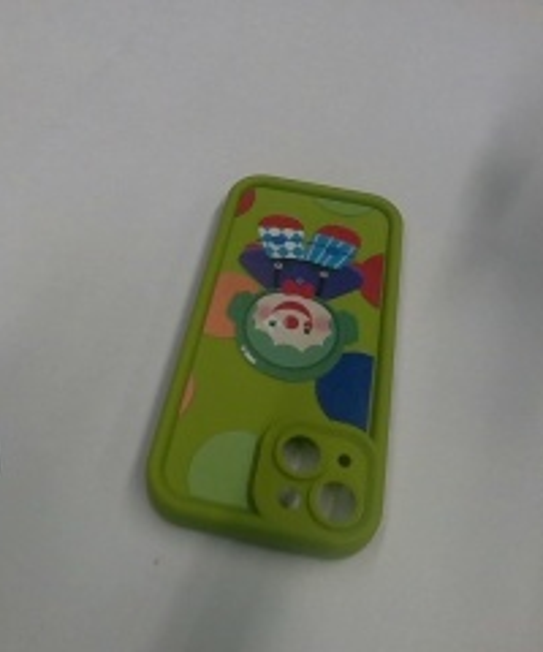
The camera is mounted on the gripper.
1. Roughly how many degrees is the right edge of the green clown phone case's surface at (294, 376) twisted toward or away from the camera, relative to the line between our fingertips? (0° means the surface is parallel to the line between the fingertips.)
2 deg away from the camera.
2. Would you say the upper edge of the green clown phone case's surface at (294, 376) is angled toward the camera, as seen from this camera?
No.
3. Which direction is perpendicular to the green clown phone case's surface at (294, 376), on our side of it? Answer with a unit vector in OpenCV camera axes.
[0.10, -0.55, -0.83]
